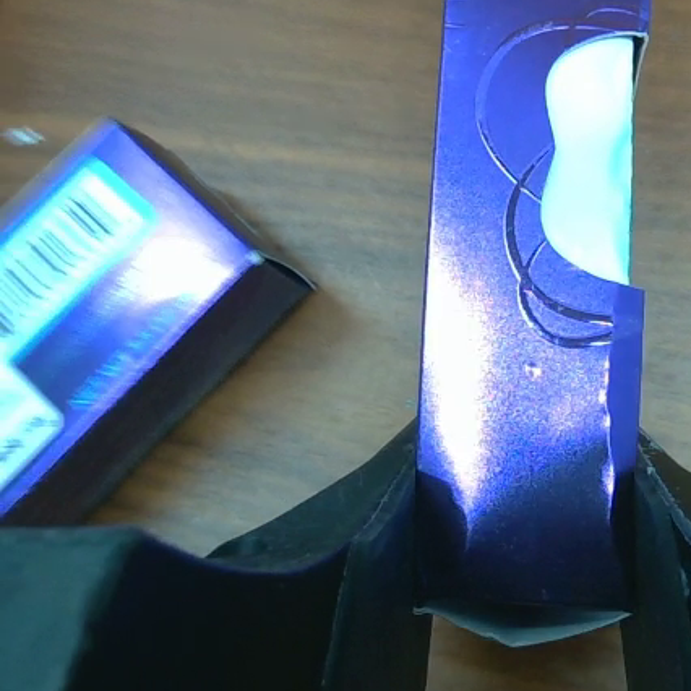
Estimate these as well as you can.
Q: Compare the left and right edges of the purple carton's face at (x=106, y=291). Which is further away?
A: left
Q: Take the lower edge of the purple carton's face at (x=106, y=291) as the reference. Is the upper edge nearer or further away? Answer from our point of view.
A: further away
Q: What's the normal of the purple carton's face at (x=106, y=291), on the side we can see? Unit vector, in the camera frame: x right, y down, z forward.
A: (-0.25, -0.15, -0.96)
